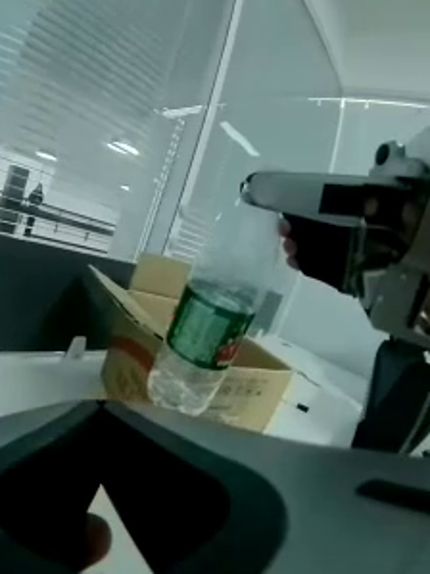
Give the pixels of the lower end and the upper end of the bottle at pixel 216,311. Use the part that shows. 166,410 and 258,208
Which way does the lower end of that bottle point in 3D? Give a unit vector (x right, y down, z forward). x=-0.38, y=0.90, z=0.21
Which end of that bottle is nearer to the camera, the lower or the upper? upper
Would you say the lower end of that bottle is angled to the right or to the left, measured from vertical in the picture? left
